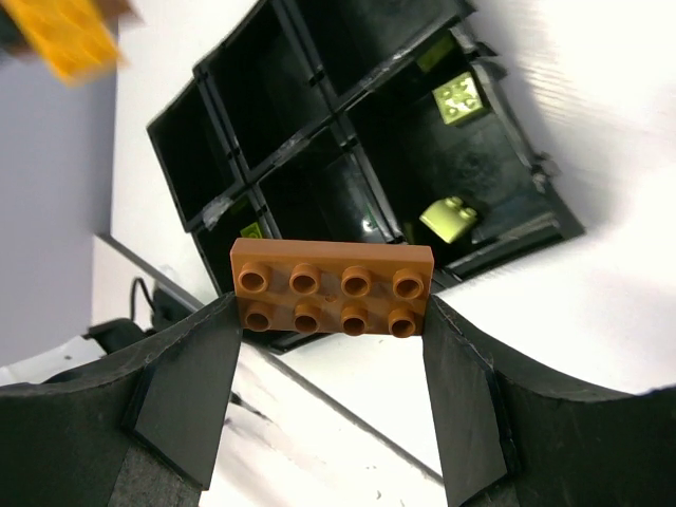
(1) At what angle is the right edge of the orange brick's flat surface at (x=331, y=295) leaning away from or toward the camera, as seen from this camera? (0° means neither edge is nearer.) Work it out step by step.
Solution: Normal (right, down, forward): (-0.05, 0.50, -0.87)
Result: toward the camera by 4°
